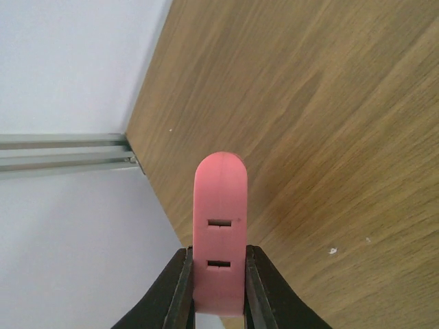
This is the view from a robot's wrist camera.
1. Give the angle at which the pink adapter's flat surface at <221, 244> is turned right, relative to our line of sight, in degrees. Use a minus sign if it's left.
-5
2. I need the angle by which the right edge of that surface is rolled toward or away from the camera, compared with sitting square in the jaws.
Toward by 5 degrees
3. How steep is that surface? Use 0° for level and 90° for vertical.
42 degrees
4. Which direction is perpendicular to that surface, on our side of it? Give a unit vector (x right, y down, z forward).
x=-0.10, y=-0.05, z=-0.99
